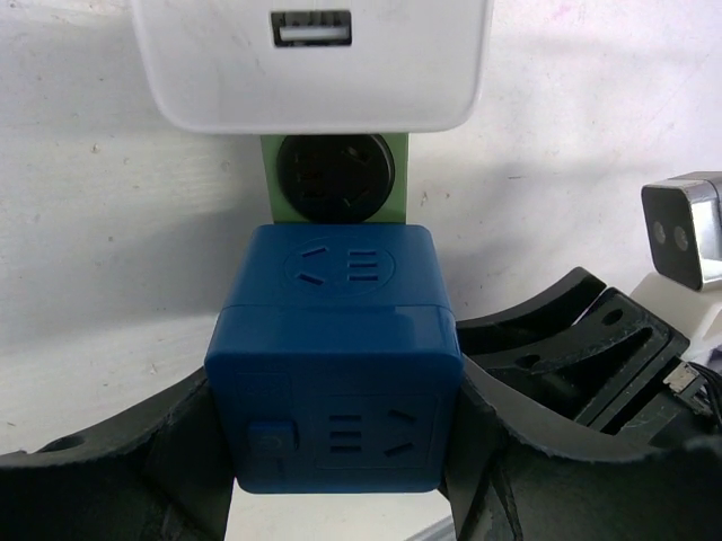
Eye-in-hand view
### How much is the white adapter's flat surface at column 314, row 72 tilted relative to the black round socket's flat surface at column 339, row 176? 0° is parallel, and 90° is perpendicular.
4 deg

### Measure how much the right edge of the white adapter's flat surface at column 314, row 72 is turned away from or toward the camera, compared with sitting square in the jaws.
Away from the camera by 4 deg

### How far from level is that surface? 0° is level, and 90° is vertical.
26 deg

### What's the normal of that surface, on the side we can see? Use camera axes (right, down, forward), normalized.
[0.06, 0.49, -0.87]

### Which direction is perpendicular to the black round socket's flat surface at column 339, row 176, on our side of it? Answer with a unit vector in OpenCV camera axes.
[0.05, 0.55, -0.83]

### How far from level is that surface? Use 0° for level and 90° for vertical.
27 deg

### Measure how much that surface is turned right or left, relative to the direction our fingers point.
Right by 3 deg

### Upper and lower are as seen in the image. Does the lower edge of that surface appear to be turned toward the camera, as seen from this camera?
No

